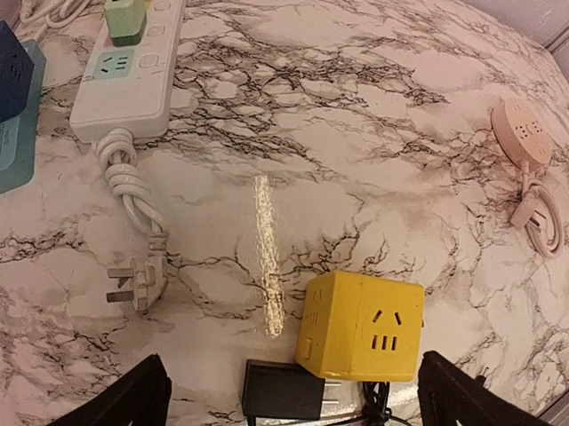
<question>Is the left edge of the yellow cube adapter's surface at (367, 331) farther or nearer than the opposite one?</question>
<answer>Nearer</answer>
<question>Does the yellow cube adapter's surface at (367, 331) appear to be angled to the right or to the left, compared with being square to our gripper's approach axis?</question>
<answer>To the right</answer>
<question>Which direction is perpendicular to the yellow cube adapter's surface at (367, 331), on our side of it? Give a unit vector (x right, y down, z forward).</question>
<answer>[0.19, -0.31, -0.93]</answer>
